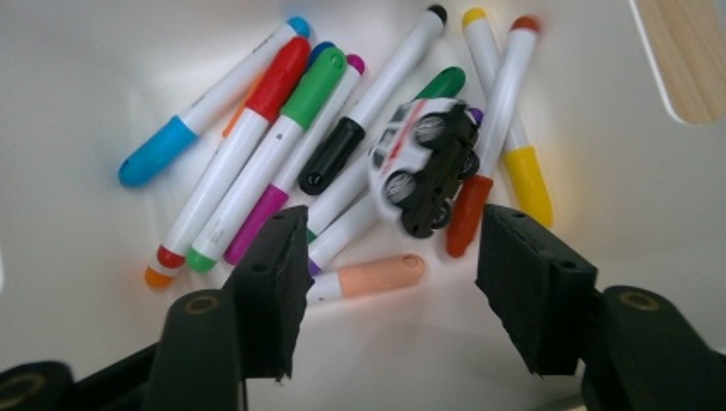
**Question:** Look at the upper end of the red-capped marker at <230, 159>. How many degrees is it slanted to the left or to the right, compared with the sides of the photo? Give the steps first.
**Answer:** Ends: upper <305, 39>; lower <152, 285>
Result: to the right by 32°

